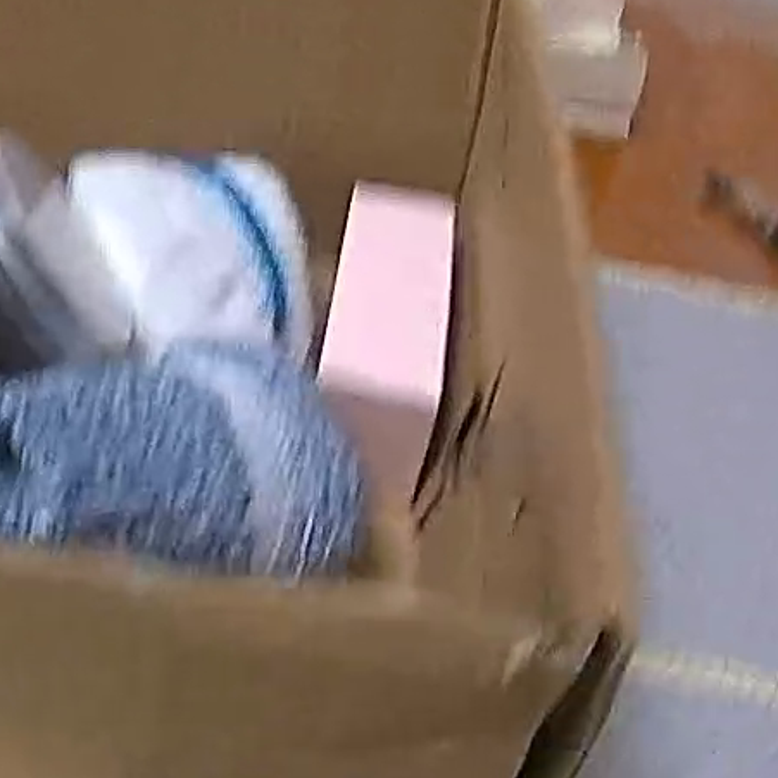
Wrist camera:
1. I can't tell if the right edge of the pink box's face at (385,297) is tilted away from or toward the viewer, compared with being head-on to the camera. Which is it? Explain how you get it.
Normal (right, down, forward): [0.15, -0.73, -0.66]
Result: away
